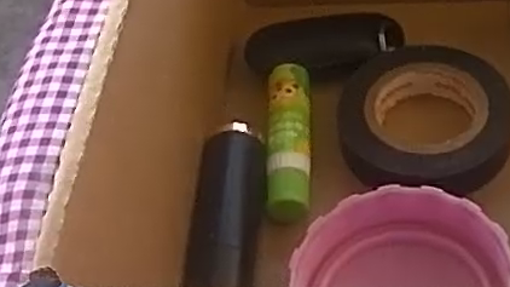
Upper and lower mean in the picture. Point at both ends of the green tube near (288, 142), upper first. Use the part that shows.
(289, 63) and (288, 222)
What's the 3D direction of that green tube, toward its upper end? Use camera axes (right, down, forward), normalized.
x=0.03, y=-0.80, z=0.60
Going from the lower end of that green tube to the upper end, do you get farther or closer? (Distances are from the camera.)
Farther
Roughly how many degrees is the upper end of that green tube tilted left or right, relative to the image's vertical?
0 degrees
